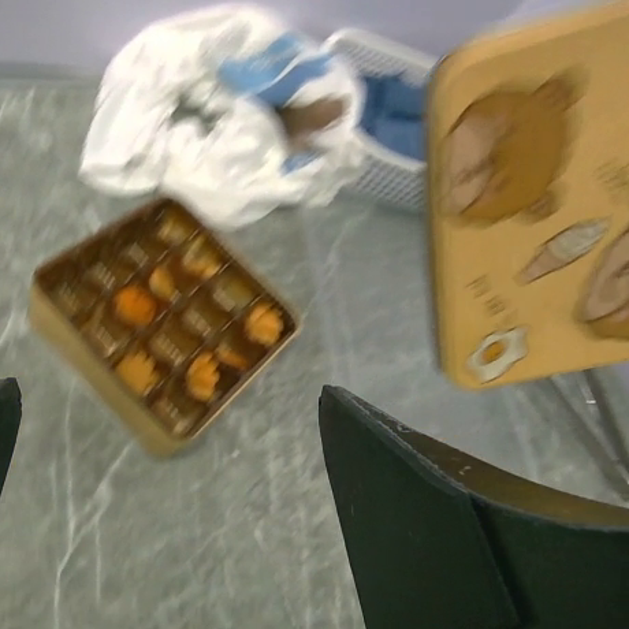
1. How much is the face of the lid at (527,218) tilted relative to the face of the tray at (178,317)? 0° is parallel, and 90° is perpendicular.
64 degrees.
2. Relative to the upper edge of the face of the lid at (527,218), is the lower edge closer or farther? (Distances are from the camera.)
Farther.
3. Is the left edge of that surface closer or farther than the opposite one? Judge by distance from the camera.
Closer.
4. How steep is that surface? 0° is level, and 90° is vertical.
66 degrees.
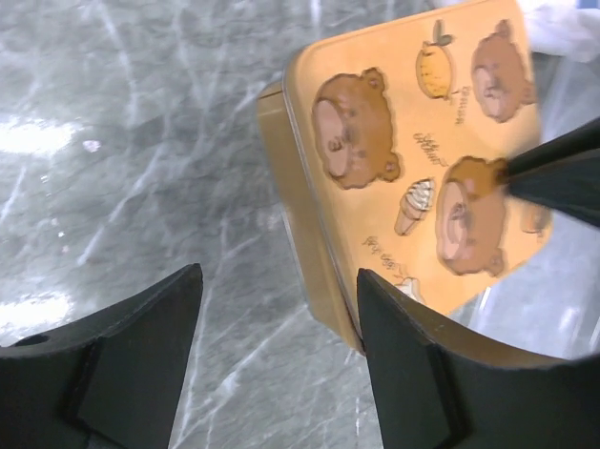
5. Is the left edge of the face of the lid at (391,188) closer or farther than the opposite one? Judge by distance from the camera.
Closer.
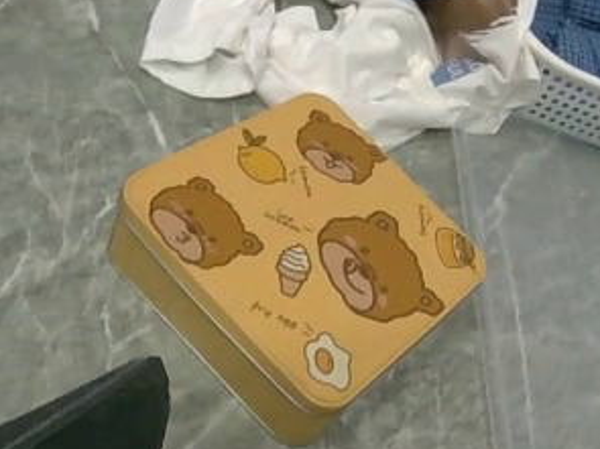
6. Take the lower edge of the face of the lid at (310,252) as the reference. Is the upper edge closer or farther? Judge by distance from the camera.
Farther.
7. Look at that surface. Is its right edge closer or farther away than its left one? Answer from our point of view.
Farther away.
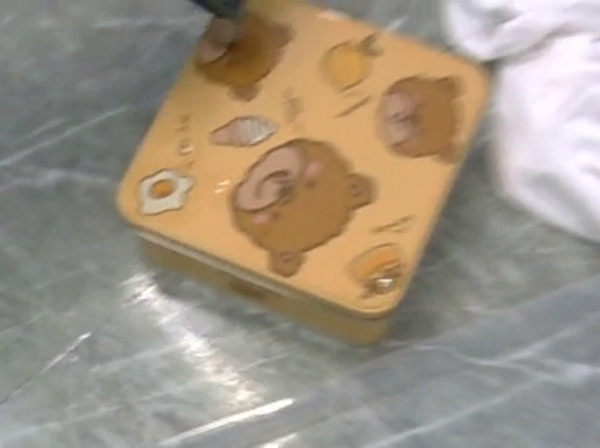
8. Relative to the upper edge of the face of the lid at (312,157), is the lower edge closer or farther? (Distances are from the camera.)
Closer.
